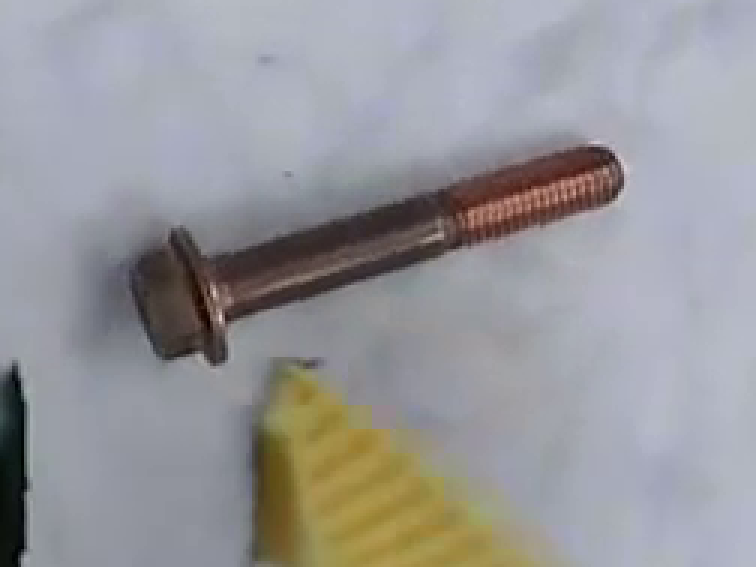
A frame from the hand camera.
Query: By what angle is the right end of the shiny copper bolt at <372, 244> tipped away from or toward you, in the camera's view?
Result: away from me by 18 degrees
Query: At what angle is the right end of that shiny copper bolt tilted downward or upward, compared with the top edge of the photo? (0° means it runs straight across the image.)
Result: upward by 18 degrees
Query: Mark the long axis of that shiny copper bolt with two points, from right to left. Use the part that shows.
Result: <620, 164> and <140, 318>
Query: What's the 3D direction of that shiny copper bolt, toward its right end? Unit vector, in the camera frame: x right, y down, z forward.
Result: x=0.90, y=-0.31, z=0.30
